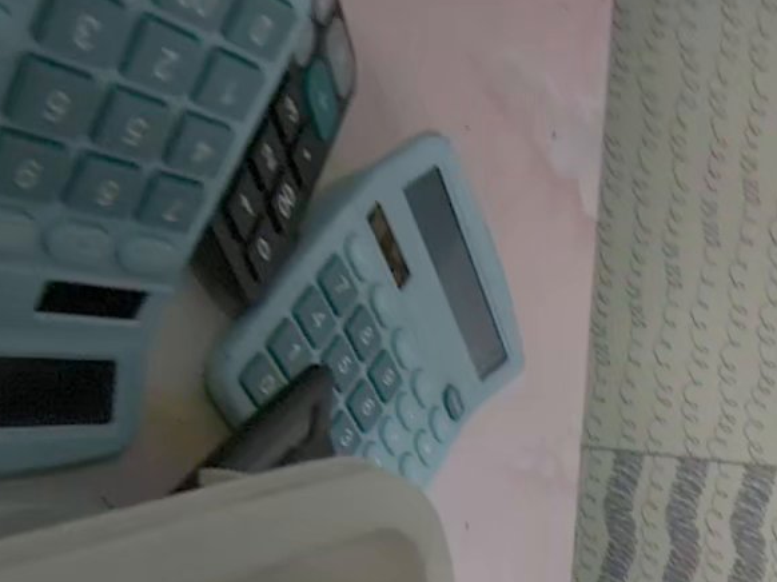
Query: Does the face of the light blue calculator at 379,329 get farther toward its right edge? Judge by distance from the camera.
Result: Yes
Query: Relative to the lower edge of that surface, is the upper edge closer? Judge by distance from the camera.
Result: Yes
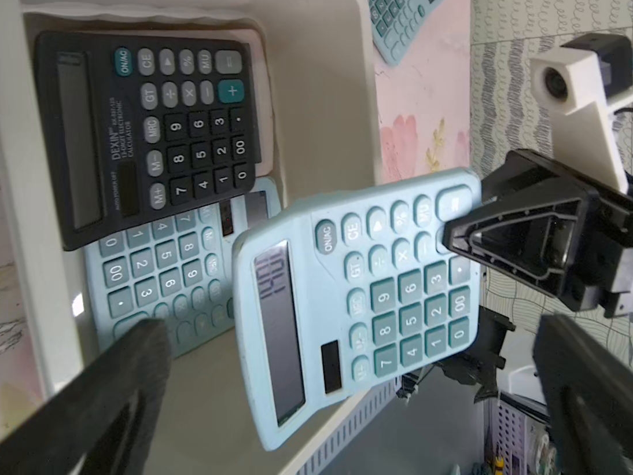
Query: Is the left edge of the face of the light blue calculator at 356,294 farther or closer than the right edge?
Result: Closer
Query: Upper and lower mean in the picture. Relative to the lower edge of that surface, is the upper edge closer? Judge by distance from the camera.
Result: Yes
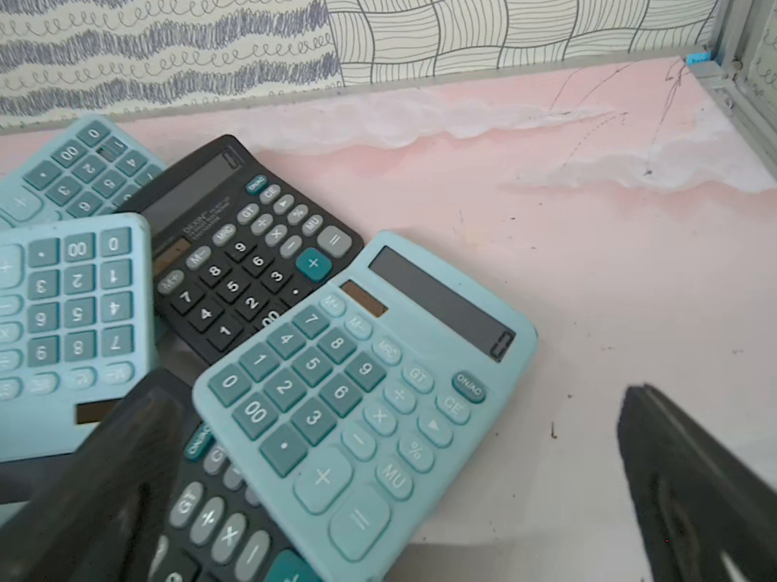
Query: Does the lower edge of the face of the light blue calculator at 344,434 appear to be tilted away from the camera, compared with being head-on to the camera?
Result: No
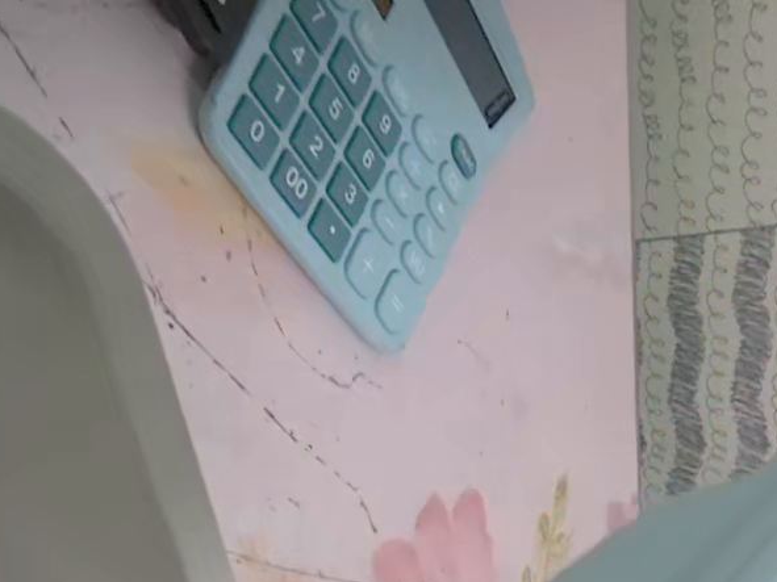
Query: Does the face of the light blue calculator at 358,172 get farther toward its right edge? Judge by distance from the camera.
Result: Yes
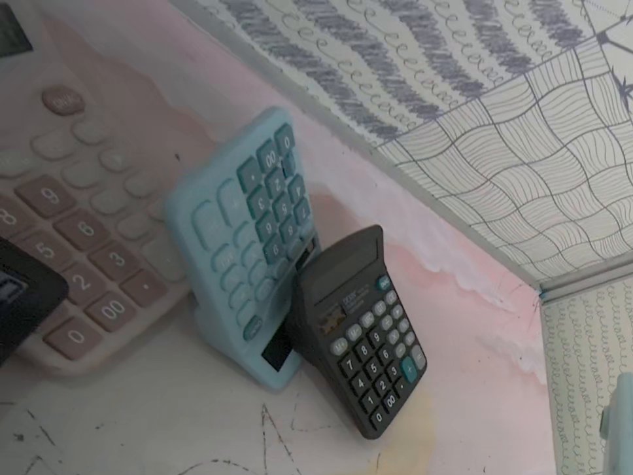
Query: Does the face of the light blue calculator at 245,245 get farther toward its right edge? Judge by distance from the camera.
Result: Yes
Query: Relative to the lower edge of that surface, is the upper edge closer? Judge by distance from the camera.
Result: Yes
